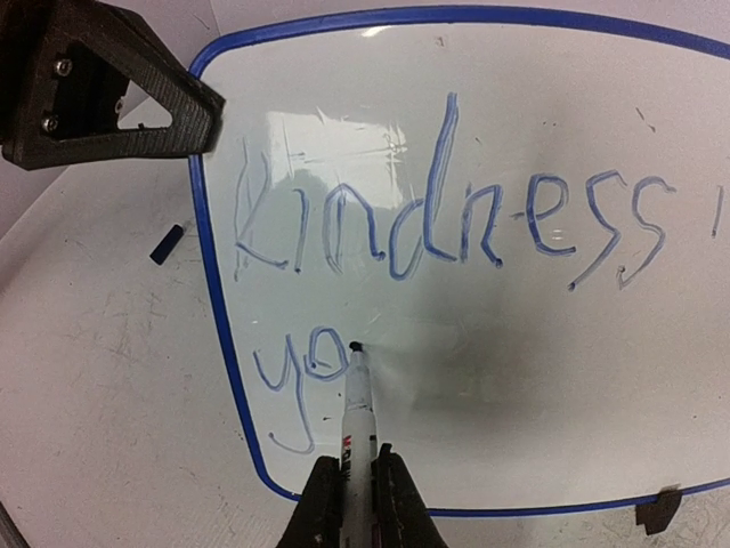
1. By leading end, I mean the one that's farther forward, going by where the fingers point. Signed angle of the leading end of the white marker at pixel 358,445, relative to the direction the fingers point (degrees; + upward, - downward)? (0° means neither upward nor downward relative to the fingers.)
-5
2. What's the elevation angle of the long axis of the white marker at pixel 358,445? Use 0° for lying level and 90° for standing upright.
32 deg
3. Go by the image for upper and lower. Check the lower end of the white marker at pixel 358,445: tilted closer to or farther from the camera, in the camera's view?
Closer to the camera
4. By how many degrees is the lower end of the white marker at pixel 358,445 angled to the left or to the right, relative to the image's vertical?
0 deg
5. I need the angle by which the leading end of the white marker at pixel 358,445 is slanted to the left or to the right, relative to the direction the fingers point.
1 deg to the right
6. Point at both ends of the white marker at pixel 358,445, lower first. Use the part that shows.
357,547 and 358,343
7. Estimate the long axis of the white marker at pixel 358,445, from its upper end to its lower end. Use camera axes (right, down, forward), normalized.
(0.01, 0.36, -0.93)
